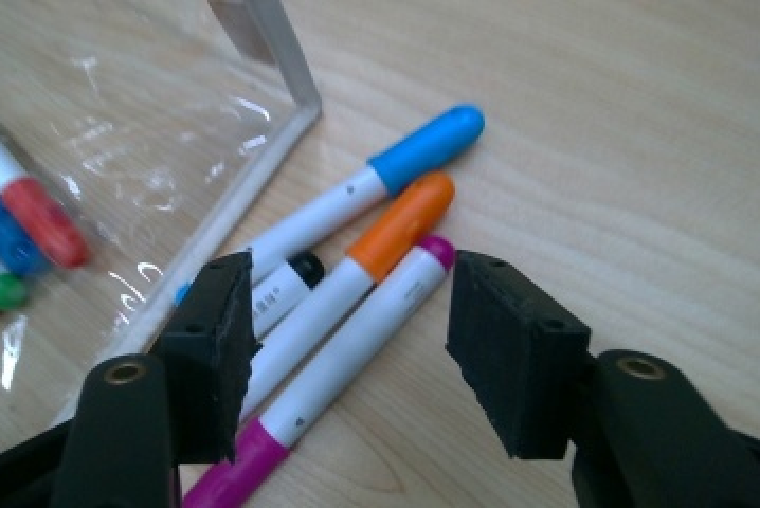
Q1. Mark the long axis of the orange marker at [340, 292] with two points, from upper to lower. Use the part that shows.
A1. [450, 178] and [229, 406]

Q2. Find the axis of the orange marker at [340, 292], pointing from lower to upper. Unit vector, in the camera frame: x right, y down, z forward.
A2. x=0.68, y=-0.71, z=0.19

